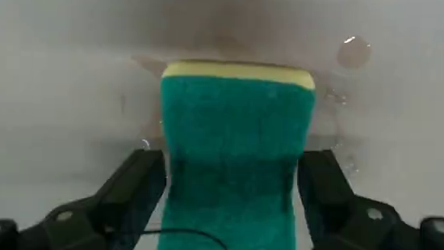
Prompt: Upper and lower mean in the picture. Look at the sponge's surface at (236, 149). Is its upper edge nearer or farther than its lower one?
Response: Nearer.

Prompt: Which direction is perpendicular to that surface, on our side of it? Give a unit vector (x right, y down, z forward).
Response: x=-0.08, y=0.40, z=-0.92

